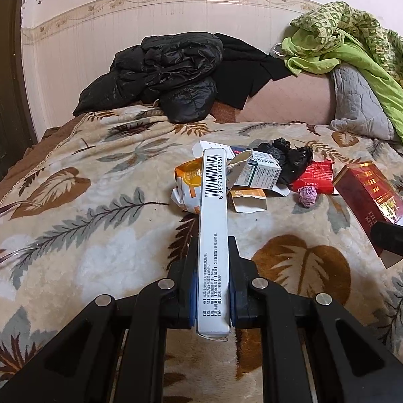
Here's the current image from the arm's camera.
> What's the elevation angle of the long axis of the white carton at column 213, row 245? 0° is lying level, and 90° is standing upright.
16 degrees
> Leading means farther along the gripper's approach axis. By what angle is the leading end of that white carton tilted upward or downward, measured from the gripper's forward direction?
36 degrees upward
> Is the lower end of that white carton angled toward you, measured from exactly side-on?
yes
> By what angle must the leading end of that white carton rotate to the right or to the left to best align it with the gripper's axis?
0 degrees
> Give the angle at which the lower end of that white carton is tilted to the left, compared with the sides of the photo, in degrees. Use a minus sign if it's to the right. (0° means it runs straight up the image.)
0
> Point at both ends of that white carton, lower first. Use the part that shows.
column 213, row 340 and column 212, row 148
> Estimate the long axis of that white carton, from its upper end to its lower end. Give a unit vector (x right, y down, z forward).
[-0.03, 0.81, -0.58]
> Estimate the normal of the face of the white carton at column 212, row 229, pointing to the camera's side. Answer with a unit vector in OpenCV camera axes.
[-0.13, -0.57, -0.81]
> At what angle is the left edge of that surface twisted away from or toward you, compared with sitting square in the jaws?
6 degrees away from me
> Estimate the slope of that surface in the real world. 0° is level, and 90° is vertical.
18 degrees
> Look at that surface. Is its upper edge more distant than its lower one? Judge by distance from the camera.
yes
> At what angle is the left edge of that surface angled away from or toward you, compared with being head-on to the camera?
6 degrees away from me
